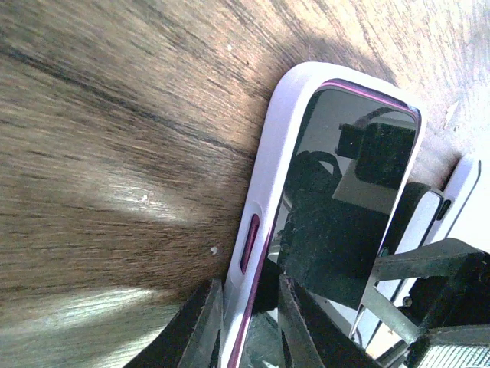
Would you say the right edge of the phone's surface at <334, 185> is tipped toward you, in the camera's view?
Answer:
no
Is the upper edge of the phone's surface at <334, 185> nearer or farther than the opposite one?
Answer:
nearer
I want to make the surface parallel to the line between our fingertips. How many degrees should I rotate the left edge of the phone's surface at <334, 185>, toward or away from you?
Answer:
turn it away from me by 31 degrees
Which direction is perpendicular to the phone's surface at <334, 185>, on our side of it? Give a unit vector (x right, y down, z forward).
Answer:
(0.51, 0.33, -0.80)
